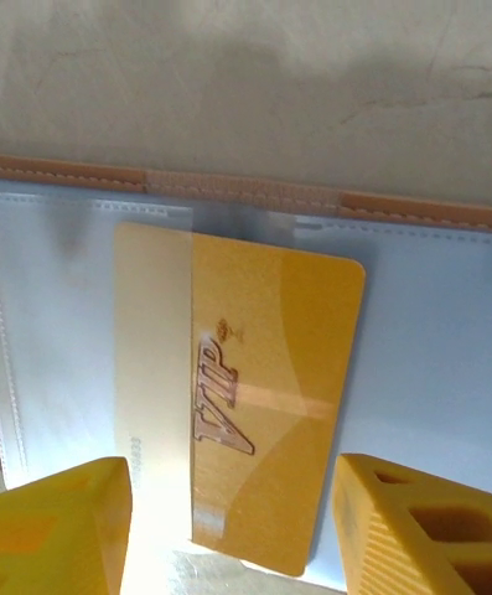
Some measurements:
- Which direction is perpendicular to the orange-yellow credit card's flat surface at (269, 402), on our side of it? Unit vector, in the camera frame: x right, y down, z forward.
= x=-0.26, y=0.35, z=-0.90
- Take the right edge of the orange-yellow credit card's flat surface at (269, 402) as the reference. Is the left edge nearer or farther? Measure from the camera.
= Farther
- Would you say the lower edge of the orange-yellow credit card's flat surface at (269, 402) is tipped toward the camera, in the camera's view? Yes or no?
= No
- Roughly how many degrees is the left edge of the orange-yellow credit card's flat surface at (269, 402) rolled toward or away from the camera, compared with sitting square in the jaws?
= 17 degrees away from the camera
